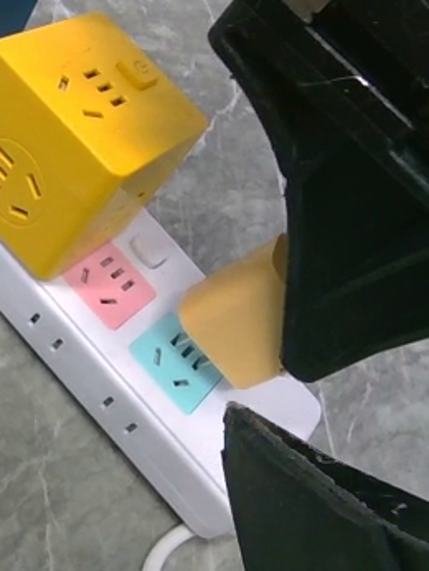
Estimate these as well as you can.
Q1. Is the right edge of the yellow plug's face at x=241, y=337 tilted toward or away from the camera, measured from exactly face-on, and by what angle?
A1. 23° toward.

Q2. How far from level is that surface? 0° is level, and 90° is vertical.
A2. 85°.

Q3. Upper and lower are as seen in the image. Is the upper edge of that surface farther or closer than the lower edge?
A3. Closer.

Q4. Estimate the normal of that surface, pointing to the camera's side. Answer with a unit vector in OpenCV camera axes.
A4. [-0.37, 0.43, -0.82]

